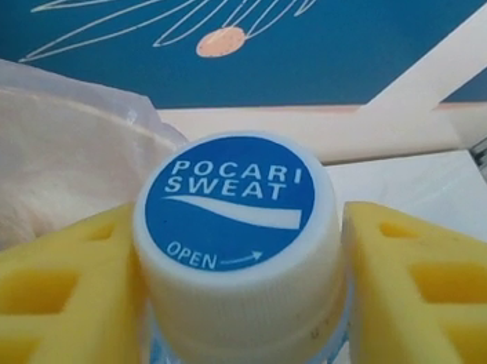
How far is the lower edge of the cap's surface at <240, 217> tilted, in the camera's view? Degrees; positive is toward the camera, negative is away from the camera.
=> 39
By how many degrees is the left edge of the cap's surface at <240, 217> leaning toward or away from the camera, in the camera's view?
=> away by 7 degrees
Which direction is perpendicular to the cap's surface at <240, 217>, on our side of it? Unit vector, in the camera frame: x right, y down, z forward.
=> x=-0.09, y=-0.67, z=-0.73
